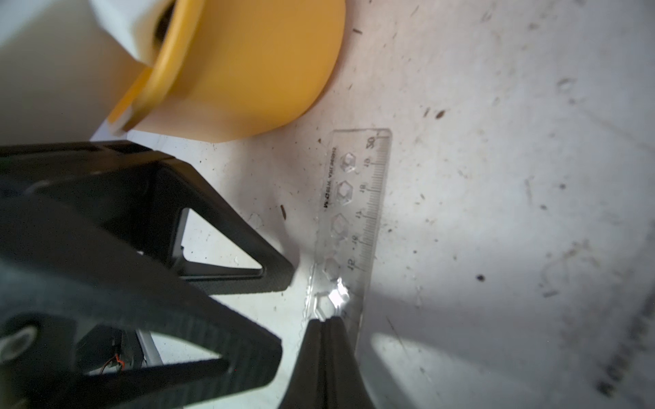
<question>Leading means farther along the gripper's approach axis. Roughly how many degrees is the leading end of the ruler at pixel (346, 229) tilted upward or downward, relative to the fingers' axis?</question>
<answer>up by 67°</answer>
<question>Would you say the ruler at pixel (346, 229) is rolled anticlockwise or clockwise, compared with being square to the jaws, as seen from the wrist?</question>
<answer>clockwise</answer>
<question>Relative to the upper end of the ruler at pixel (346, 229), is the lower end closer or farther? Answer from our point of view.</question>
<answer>farther</answer>
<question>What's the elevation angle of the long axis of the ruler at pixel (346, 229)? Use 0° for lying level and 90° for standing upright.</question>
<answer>0°</answer>
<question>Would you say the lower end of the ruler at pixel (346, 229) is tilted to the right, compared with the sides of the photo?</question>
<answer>no</answer>
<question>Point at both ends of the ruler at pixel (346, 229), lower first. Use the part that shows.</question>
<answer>(328, 342) and (362, 125)</answer>
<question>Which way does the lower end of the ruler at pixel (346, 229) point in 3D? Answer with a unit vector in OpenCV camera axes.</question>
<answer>(-0.16, 0.98, 0.08)</answer>
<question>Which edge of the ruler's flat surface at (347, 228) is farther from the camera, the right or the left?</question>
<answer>left</answer>
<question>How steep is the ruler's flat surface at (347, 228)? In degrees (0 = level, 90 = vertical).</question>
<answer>0°</answer>
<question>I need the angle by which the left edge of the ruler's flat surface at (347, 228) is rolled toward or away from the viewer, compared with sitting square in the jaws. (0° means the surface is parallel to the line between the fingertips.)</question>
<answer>away by 40°</answer>
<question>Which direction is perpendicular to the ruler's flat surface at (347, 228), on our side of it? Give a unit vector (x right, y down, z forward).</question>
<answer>(-0.63, -0.04, -0.77)</answer>
